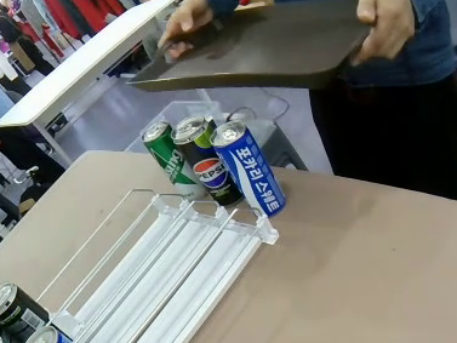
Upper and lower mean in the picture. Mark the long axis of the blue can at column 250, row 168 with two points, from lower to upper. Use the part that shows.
column 274, row 214 and column 224, row 123
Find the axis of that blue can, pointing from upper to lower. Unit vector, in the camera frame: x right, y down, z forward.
(0.45, 0.78, 0.44)
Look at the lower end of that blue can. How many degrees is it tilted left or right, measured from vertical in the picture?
29 deg right
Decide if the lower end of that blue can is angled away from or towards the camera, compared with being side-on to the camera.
away from the camera
